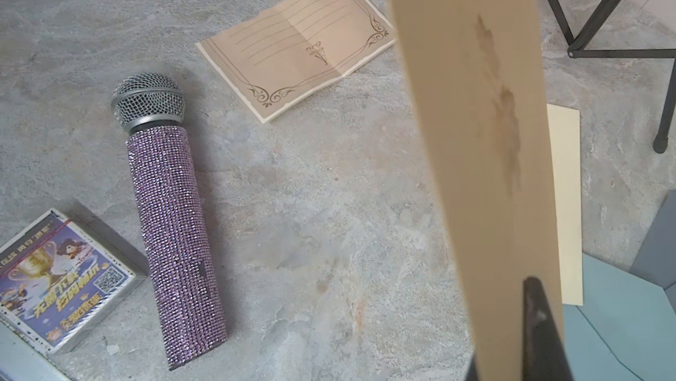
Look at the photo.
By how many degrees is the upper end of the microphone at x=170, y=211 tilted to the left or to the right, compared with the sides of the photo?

to the left by 11 degrees

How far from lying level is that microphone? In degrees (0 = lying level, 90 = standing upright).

3 degrees

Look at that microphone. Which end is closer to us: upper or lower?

the lower end

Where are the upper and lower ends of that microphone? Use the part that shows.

x=145, y=72 and x=198, y=356

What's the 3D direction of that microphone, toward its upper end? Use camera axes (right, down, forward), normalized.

[-0.33, -0.92, 0.22]

